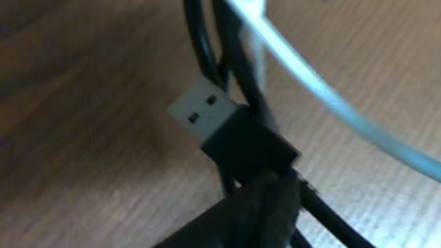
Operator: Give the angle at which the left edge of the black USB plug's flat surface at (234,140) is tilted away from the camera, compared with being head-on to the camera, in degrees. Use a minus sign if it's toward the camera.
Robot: 23
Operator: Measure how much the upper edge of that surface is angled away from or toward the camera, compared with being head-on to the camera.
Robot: 7° away
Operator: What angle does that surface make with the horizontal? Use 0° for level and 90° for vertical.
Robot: 30°
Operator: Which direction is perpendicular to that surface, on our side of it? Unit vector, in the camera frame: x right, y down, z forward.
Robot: x=-0.42, y=-0.14, z=-0.90
